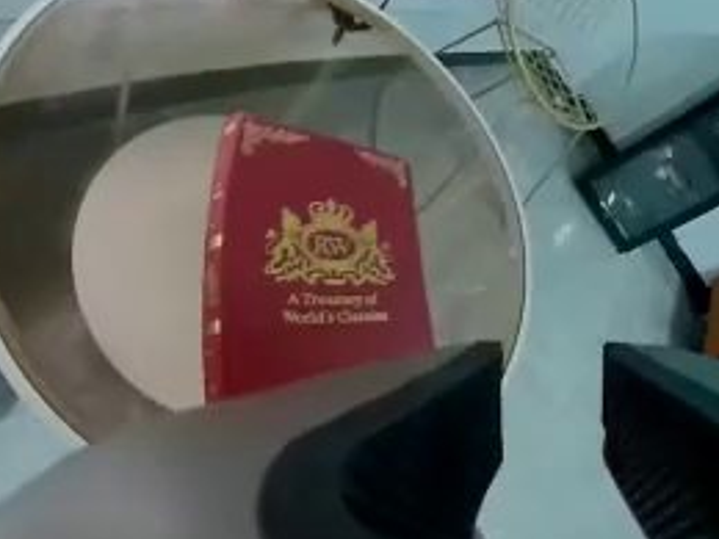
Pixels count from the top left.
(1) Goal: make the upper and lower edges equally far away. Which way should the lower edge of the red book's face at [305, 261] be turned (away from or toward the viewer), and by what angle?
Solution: turn it away from the viewer by 18 degrees
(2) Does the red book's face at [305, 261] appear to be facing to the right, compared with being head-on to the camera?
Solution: yes
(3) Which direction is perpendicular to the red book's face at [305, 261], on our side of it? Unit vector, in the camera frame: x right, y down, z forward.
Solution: [0.43, -0.28, -0.85]
